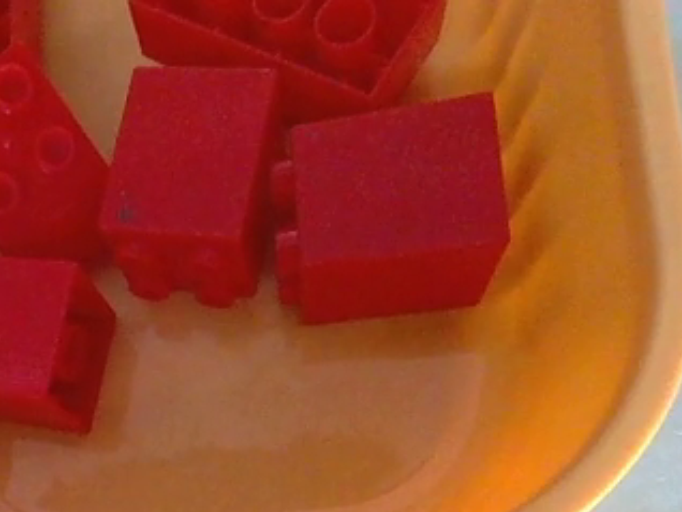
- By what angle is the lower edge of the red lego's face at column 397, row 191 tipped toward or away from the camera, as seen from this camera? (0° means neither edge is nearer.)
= toward by 26 deg
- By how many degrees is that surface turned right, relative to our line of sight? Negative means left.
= 4
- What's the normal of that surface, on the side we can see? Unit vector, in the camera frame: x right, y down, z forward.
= (0.02, -0.39, -0.92)
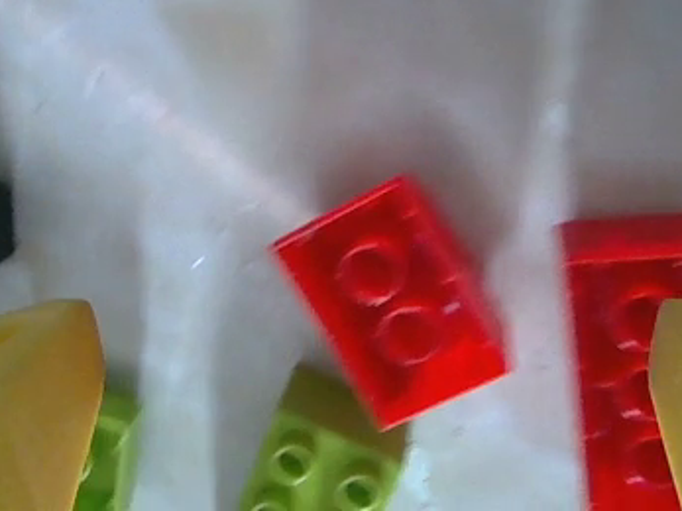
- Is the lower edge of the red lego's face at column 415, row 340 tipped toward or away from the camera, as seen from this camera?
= away
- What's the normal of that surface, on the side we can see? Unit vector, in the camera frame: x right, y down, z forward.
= (-0.17, 0.37, -0.91)
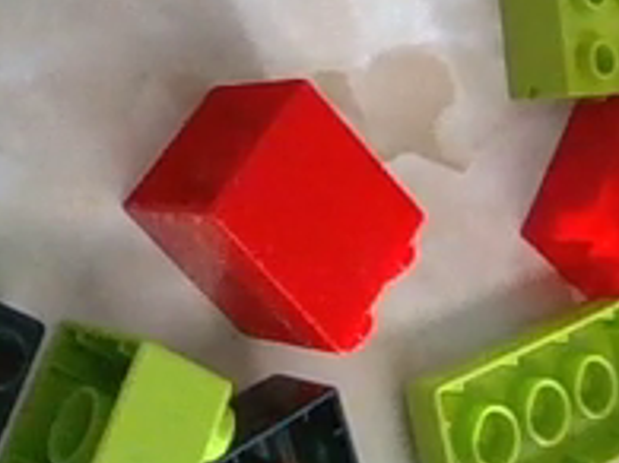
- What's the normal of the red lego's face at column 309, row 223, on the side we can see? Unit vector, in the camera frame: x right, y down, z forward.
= (0.57, 0.04, -0.82)
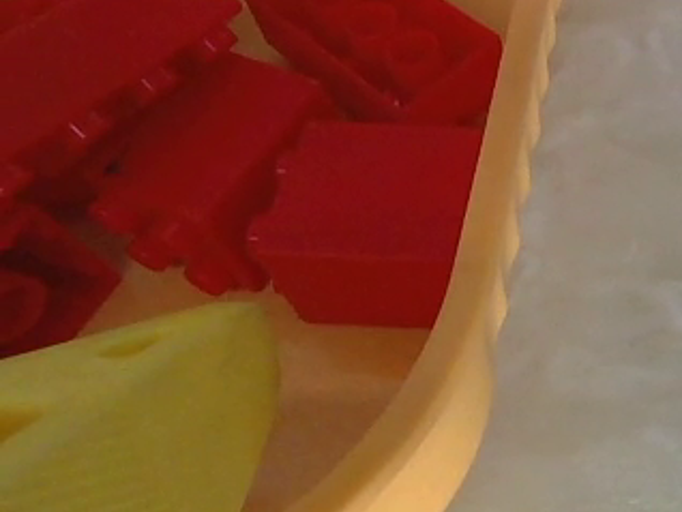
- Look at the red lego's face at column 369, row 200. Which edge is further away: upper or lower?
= upper
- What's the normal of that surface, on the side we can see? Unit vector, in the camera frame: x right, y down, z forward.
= (-0.31, -0.44, -0.85)
